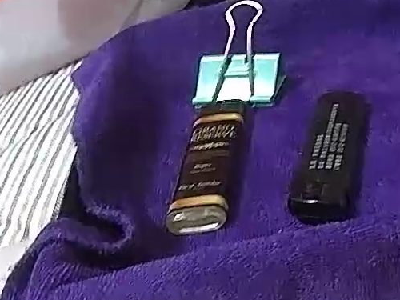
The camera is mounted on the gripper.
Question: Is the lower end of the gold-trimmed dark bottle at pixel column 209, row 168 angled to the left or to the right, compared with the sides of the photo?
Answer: Left

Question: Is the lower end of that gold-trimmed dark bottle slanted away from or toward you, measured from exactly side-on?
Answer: Toward

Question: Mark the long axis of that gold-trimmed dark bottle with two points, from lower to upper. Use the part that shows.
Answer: column 192, row 239 and column 230, row 99

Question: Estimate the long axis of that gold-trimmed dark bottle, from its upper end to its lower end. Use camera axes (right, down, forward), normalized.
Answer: x=-0.17, y=0.61, z=-0.78

